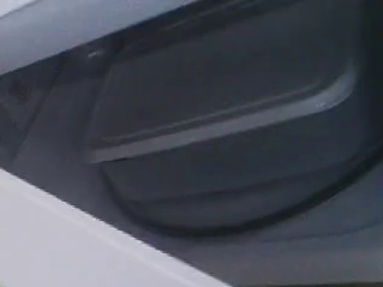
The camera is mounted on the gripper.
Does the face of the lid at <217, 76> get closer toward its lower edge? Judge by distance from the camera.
yep

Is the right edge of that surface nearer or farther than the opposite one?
nearer

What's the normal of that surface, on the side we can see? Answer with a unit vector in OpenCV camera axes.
(-0.44, -0.72, -0.54)

